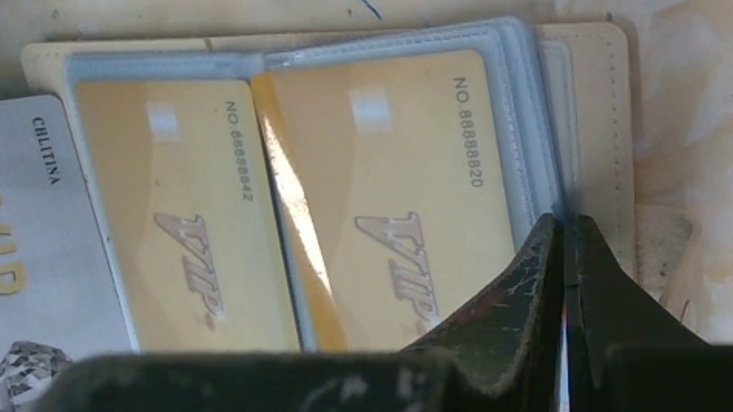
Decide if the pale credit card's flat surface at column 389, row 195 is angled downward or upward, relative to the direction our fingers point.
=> up
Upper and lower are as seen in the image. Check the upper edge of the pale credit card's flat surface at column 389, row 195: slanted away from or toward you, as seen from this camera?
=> toward
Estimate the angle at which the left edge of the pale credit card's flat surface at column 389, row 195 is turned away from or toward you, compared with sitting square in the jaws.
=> 10° away
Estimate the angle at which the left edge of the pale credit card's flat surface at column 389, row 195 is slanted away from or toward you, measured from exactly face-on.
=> 27° away
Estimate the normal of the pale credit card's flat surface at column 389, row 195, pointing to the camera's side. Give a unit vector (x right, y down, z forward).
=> (-0.45, 0.36, -0.81)
